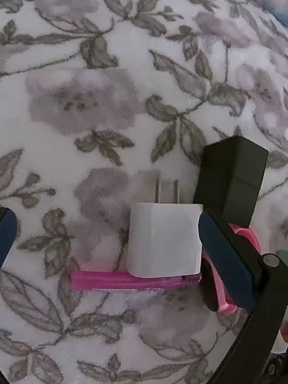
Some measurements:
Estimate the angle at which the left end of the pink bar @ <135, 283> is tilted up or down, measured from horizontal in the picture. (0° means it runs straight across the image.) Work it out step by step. Ends: left <70, 277>; right <200, 281>
Result: up by 2°
